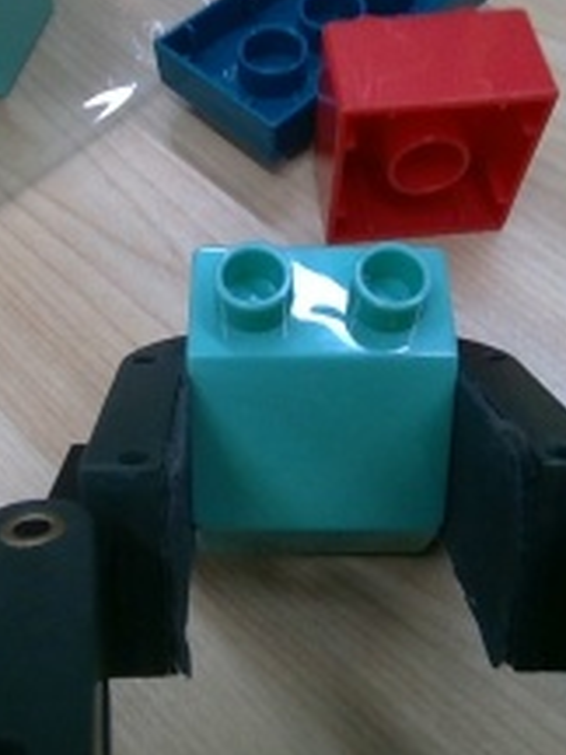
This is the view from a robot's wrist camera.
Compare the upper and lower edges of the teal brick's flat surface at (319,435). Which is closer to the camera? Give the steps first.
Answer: Normal (right, down, forward): [0.01, 0.31, -0.95]
Result: The upper edge
